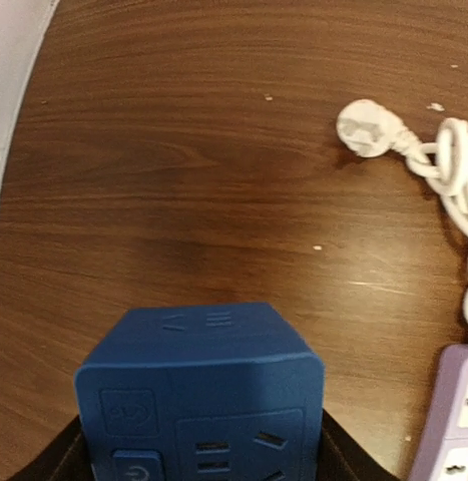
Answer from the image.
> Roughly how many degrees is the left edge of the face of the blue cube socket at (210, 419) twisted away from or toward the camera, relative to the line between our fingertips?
1° toward
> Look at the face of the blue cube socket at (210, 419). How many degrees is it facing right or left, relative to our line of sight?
2° right
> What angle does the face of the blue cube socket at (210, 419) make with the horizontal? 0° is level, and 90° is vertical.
15°
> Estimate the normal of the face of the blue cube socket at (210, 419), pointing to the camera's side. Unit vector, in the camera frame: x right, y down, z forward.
[0.10, -0.02, -0.99]
